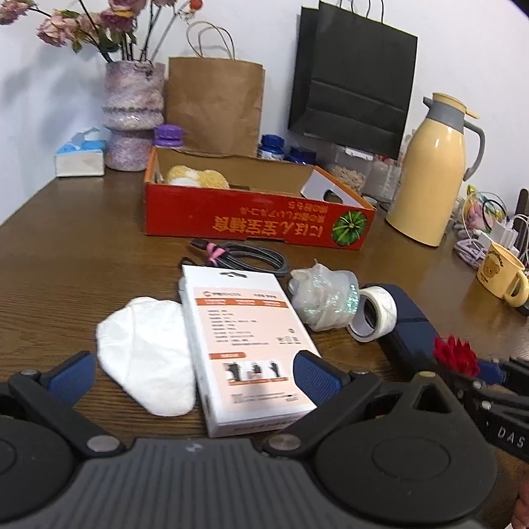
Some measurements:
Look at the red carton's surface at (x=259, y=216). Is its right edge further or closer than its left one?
further
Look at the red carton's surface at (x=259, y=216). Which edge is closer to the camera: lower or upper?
the upper edge
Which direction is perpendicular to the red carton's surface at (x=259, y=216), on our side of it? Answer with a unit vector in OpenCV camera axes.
x=0.25, y=0.58, z=-0.77
